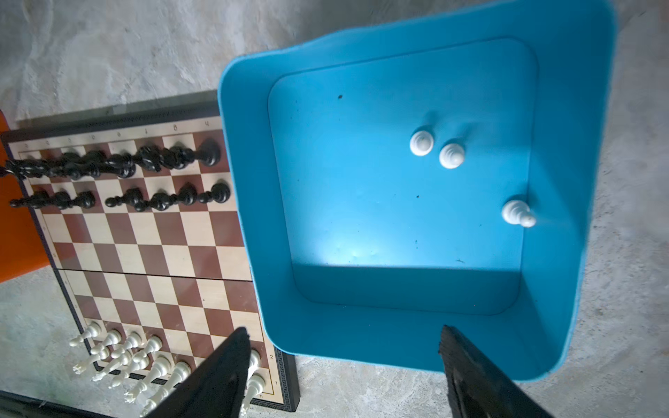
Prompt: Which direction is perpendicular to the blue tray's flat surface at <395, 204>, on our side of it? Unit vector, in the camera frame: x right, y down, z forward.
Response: [-0.25, 0.27, -0.93]

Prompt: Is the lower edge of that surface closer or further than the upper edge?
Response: Further

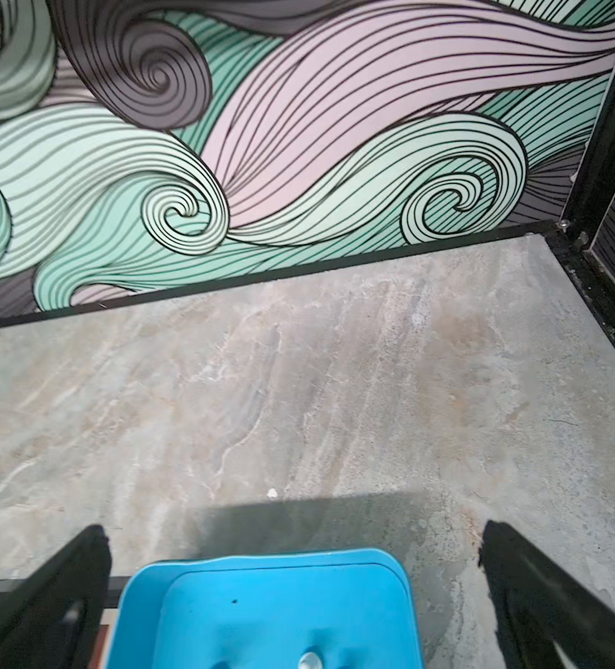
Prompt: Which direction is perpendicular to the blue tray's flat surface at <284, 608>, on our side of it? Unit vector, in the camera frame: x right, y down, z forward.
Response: [-0.17, -0.62, -0.76]

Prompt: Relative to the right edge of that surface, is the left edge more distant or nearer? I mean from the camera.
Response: More distant

